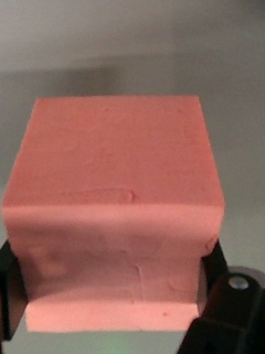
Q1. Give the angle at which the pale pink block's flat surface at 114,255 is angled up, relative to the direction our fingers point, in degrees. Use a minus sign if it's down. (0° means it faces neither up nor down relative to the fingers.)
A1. -23

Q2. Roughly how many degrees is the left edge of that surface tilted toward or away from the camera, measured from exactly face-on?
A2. away from the camera by 2°

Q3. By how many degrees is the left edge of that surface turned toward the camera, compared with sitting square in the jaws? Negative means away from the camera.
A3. 1

